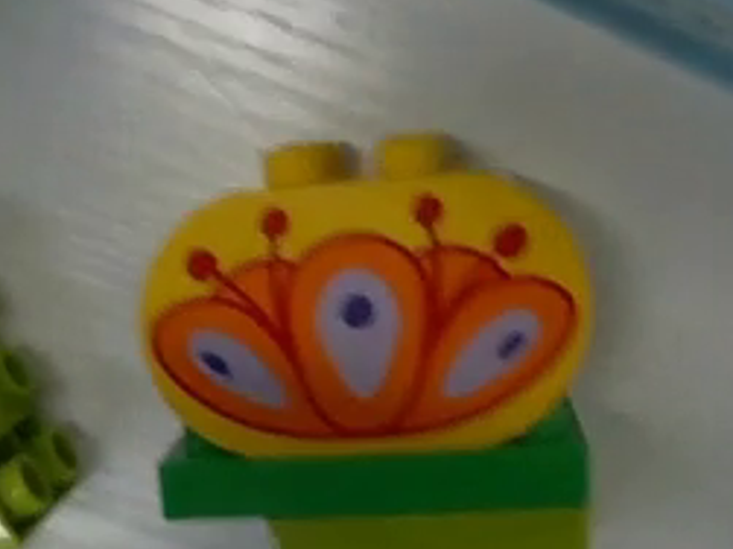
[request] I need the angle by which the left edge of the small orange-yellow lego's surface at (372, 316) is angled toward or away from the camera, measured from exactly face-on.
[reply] 4° away
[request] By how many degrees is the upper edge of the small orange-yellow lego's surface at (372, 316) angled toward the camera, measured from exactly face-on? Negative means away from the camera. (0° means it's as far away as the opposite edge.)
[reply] 10
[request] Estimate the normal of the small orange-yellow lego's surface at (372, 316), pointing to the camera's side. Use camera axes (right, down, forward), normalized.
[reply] x=-0.07, y=0.14, z=-0.99
